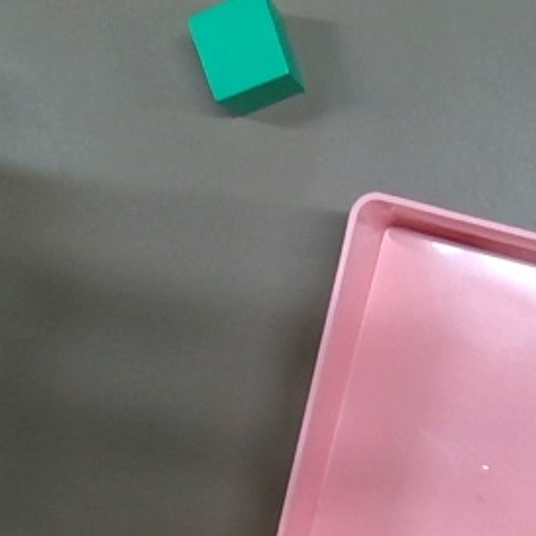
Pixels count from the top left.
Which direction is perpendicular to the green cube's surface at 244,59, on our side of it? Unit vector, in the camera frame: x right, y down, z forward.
x=-0.24, y=0.02, z=-0.97
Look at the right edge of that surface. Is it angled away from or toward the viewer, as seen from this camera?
Toward.
